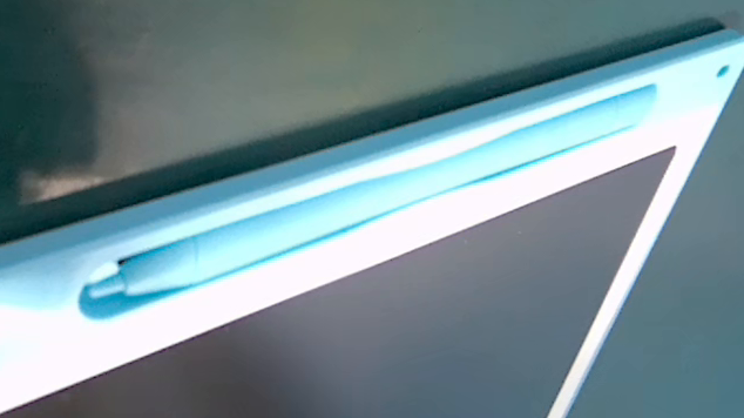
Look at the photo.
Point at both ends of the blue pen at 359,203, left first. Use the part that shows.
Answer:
80,300 and 655,101
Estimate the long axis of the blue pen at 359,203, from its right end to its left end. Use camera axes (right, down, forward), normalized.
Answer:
[-0.78, 0.27, -0.56]
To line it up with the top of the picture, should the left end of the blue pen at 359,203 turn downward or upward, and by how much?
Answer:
turn it up by 19°
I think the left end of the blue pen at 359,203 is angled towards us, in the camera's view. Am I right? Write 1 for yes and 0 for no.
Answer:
1
